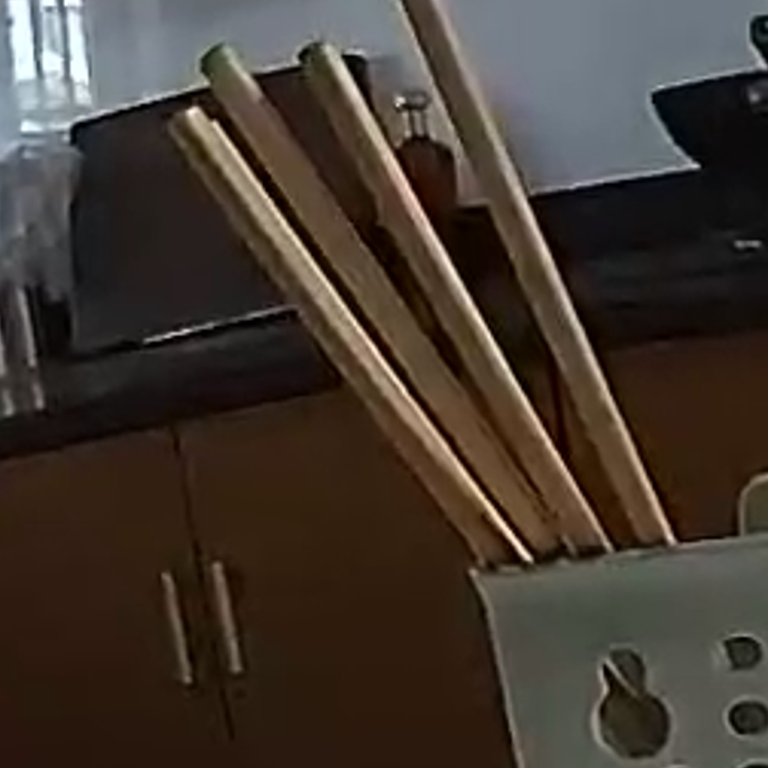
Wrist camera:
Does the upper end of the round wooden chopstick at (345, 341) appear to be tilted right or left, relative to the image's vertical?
Left
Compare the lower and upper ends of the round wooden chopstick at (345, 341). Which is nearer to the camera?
The upper end
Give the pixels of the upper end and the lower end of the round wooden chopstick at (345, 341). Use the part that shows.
(181, 109) and (516, 572)
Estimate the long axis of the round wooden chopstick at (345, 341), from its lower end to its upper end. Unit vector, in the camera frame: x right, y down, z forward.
(-0.59, -0.78, -0.22)
